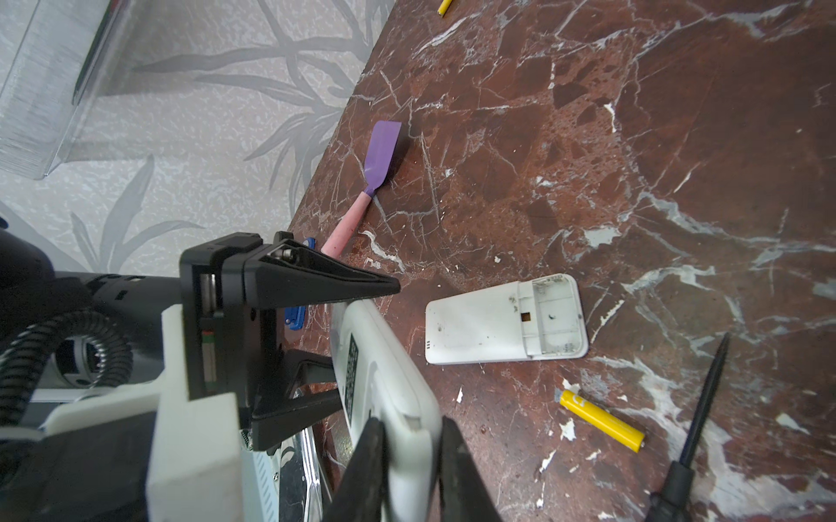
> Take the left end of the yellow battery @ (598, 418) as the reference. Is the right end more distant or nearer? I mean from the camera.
Nearer.
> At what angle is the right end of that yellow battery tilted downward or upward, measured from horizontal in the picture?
31° down.
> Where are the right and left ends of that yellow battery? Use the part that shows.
(643, 444) and (561, 395)
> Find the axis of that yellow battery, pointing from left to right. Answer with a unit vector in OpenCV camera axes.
(0.64, 0.24, -0.73)
